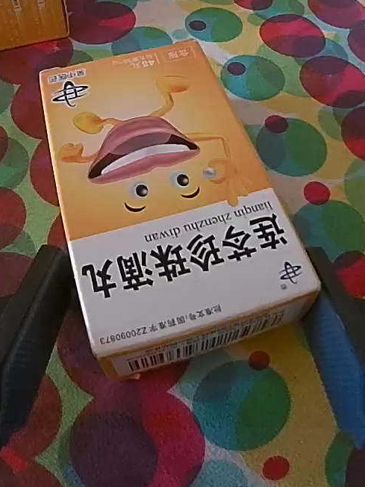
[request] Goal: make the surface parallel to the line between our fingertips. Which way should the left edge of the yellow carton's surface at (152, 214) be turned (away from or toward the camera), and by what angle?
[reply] turn it 1 deg toward the camera
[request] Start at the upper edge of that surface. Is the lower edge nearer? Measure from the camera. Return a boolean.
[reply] true
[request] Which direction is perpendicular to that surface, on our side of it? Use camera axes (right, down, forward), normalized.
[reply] x=-0.01, y=-0.43, z=-0.90
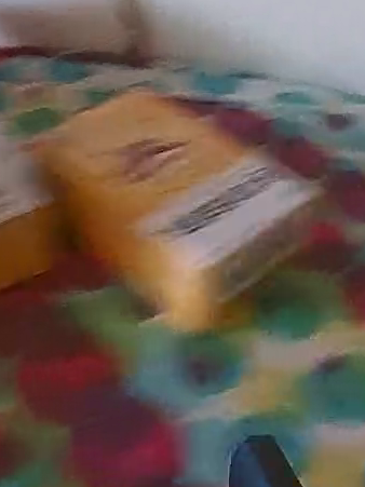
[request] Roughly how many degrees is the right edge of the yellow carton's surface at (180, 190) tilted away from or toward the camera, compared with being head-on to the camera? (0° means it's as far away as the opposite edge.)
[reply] 2 deg away from the camera
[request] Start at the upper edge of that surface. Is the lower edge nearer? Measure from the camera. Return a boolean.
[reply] true
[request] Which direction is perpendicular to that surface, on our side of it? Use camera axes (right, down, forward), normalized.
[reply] x=0.03, y=-0.70, z=-0.72
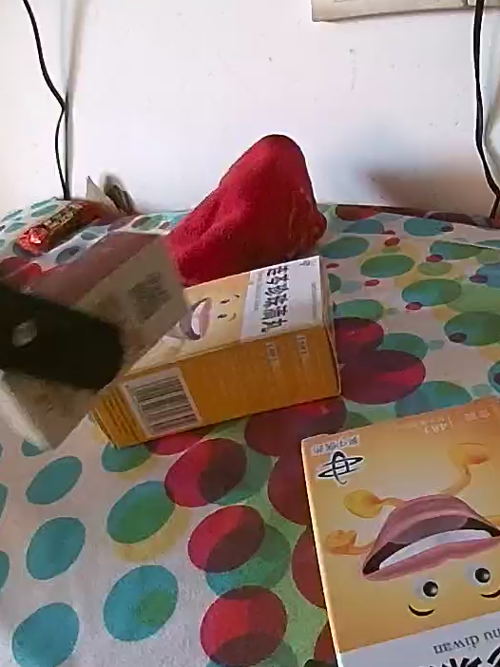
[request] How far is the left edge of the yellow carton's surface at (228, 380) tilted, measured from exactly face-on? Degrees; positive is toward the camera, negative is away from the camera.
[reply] -5
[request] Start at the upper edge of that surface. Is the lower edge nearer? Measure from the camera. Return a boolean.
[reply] false
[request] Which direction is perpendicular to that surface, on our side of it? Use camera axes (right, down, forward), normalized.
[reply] x=-0.05, y=0.49, z=-0.87
